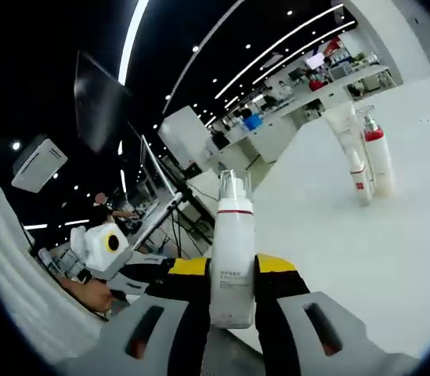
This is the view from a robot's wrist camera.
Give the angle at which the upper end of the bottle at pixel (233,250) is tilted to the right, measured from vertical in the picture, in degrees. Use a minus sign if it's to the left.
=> 1
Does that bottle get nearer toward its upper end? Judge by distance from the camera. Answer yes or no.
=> No.
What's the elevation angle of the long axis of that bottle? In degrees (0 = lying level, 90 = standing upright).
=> 30 deg.
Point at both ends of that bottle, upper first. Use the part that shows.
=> (234,170) and (232,328)
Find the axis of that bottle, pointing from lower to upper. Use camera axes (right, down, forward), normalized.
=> (0.07, -0.85, 0.52)
